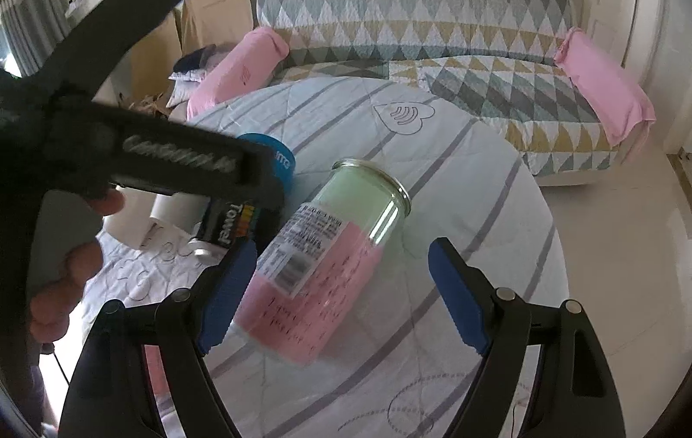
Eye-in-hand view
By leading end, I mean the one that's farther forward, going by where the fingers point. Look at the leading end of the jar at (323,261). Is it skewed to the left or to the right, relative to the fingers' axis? To the right
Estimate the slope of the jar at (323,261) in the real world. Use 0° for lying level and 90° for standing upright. 0 degrees
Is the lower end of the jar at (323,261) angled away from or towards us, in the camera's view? Towards us
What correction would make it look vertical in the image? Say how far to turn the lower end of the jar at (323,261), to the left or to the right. Turn it to the right by 34 degrees
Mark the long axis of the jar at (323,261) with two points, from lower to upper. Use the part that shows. (261,348) and (383,170)
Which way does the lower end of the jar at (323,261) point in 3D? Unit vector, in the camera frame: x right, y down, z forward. [-0.52, 0.77, -0.37]
